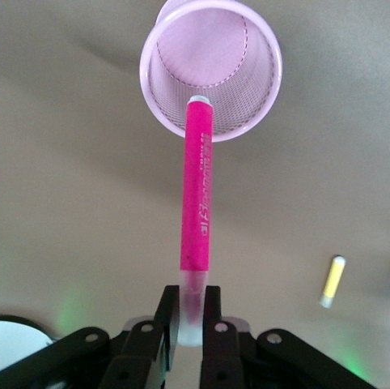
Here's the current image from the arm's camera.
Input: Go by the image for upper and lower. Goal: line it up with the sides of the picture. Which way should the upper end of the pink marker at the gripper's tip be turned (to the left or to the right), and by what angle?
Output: Turn it left by 2 degrees.
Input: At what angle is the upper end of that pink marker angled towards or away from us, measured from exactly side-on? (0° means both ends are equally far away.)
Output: Away by 4 degrees.
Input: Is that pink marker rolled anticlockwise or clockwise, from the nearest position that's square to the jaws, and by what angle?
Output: Clockwise by 3 degrees.
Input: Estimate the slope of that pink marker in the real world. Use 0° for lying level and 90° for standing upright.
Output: 46 degrees.
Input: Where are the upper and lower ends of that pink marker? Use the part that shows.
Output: (201, 96) and (190, 346)
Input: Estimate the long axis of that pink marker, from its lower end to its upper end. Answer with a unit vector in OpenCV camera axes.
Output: x=0.04, y=-0.99, z=0.13
